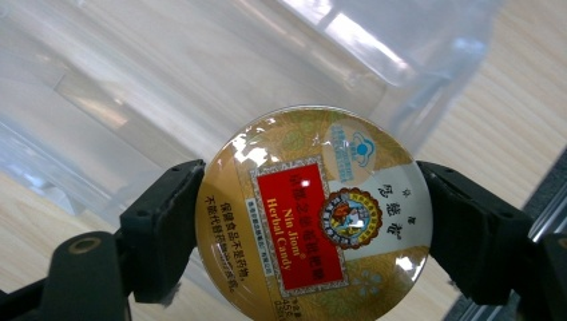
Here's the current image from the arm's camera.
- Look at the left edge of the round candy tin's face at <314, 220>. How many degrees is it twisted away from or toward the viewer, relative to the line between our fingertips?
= 0 degrees
